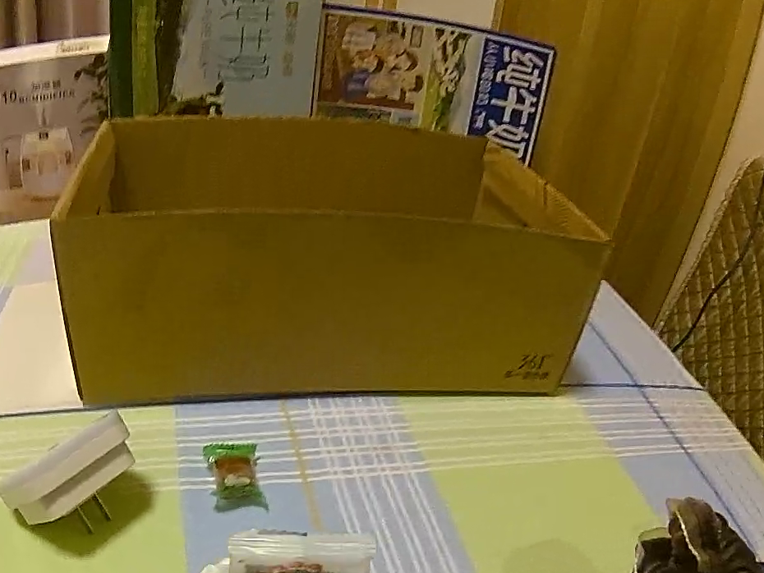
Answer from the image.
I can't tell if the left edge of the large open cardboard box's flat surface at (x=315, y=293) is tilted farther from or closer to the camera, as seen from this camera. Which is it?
Closer to the camera.
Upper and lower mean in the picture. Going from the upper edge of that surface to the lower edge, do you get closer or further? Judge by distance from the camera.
Further.
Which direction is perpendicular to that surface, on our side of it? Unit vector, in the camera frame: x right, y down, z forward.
[0.23, 0.51, -0.82]
